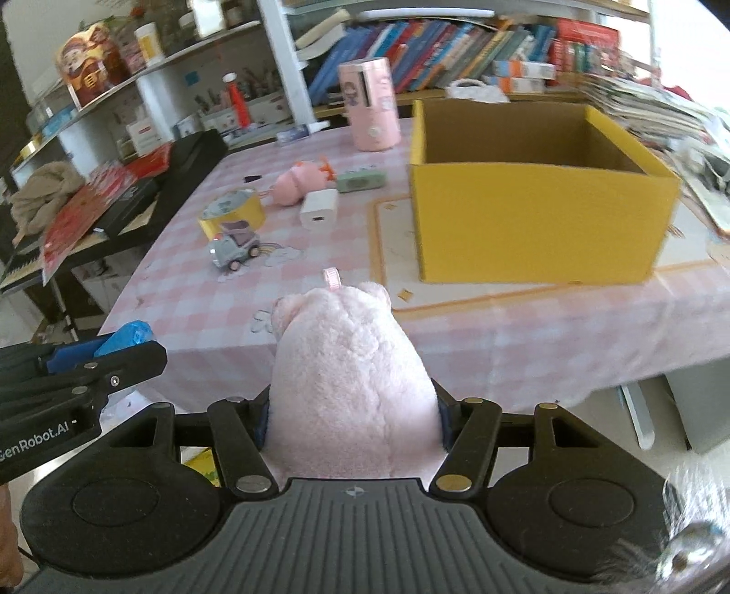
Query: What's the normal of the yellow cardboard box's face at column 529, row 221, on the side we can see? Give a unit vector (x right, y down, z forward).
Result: (-0.18, 0.73, -0.66)
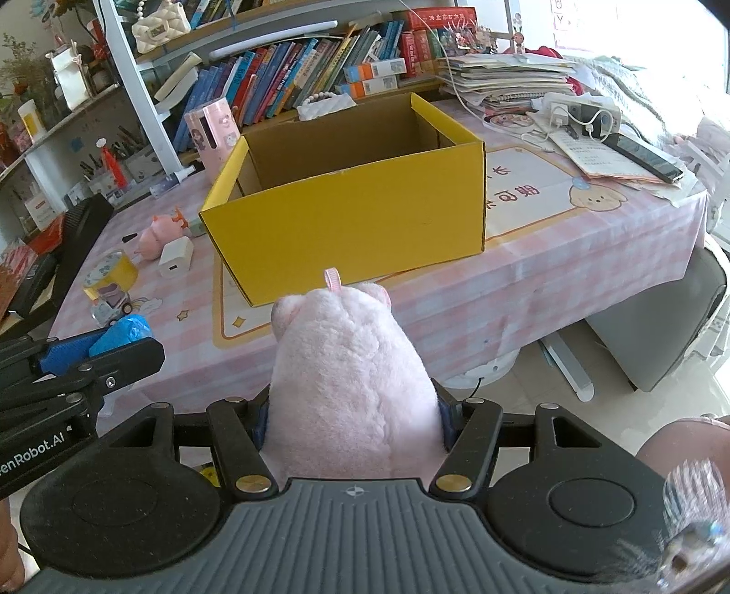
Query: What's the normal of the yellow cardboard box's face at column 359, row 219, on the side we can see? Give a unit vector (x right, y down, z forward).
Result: (0.12, 0.71, -0.69)
